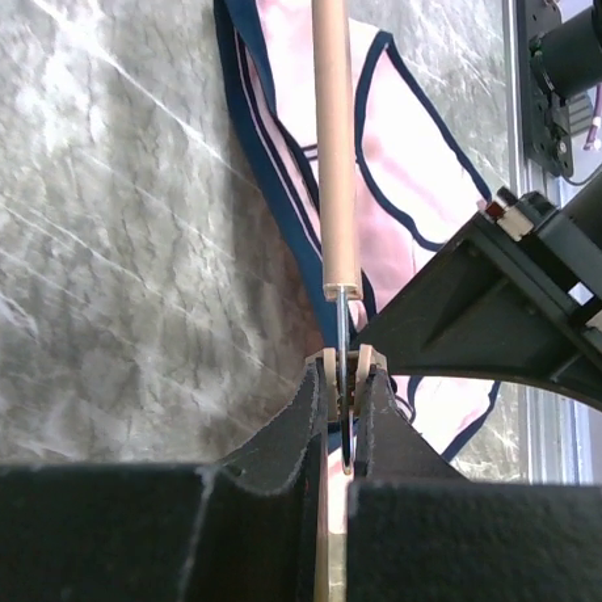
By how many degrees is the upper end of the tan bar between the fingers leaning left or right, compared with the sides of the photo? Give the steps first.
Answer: Ends: upper column 332, row 0; lower column 340, row 299
Result: 1 degree left
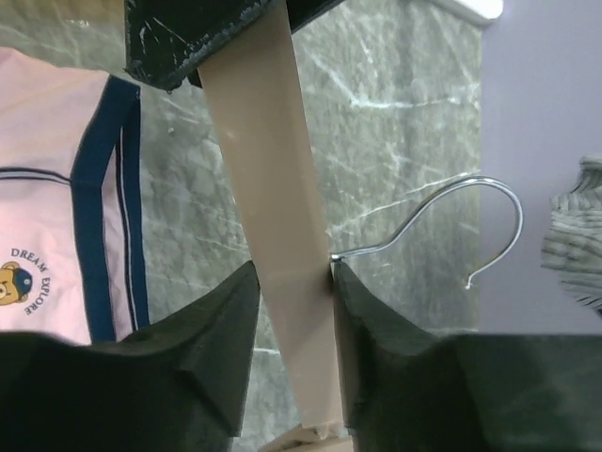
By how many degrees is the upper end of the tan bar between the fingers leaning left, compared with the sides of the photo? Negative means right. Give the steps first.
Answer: Ends: upper column 238, row 8; lower column 325, row 427
Result: 12
